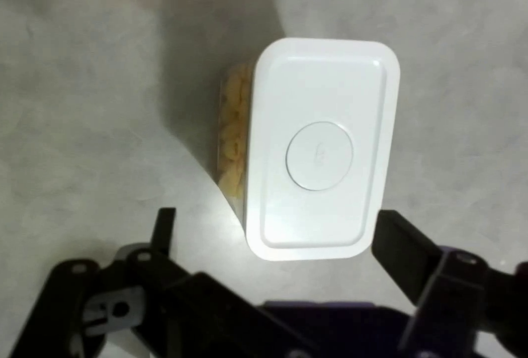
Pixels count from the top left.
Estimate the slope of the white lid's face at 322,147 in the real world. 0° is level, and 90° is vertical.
0 degrees
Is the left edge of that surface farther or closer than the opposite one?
closer
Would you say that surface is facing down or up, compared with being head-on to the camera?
down
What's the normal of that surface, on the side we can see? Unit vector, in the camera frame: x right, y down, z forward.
[0.28, 0.24, -0.93]
